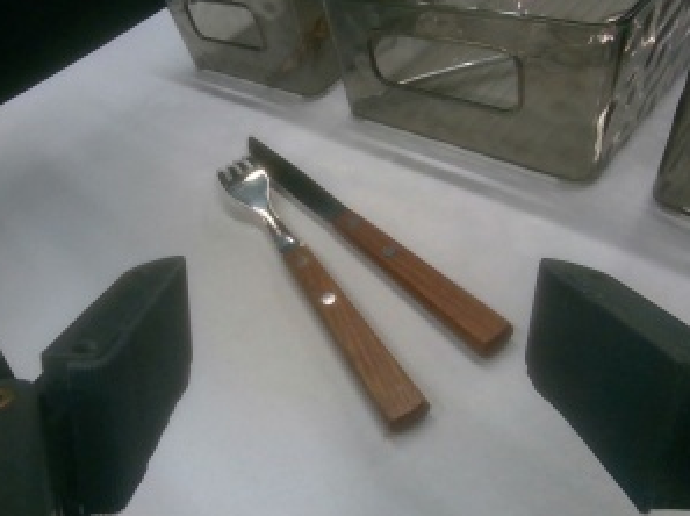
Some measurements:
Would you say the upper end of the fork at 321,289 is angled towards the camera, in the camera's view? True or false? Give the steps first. Ends: upper 232,162; lower 413,422
Axis, lower to upper (right, down, forward): x=-0.47, y=-0.59, z=0.65
Result: false
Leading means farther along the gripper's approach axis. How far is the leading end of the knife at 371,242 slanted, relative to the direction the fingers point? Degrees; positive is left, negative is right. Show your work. Ends: left 246,142; right 502,346
Axis, right to left (right, down, forward): x=-0.57, y=-0.51, z=0.64
Fingers: x=-0.06, y=-0.32, z=0.95
Result: 33
